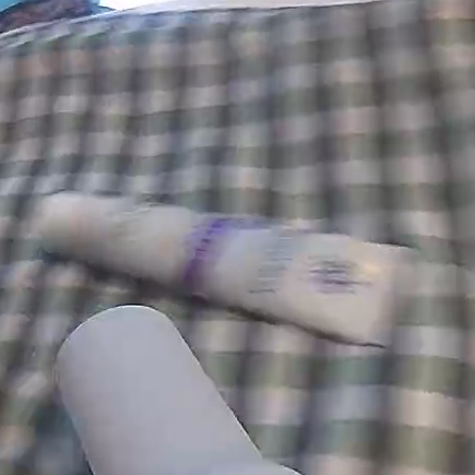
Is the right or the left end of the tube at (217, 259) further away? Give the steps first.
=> Ends: right (396, 306); left (38, 214)
Axis, left to right (right, down, forward): x=0.91, y=0.23, z=-0.35
Result: left
